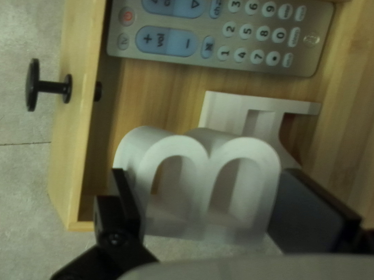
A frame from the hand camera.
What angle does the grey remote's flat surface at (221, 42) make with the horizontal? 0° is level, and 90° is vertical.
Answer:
8 degrees
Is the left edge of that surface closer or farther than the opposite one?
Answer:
closer
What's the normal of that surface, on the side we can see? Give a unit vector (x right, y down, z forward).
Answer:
[0.45, 0.21, -0.87]
